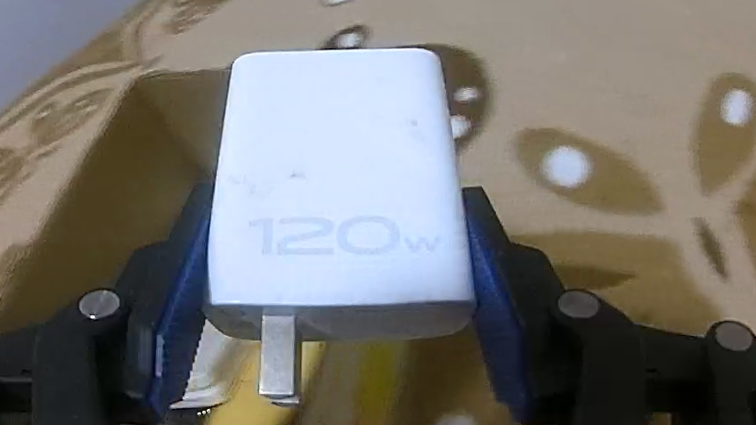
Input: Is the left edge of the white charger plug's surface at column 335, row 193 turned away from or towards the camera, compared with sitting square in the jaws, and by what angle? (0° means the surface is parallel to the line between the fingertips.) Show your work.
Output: Normal (right, down, forward): x=0.06, y=-0.36, z=-0.93
Line between the fingertips: x=1.00, y=-0.01, z=0.08
Result: Away from the camera by 1 deg.
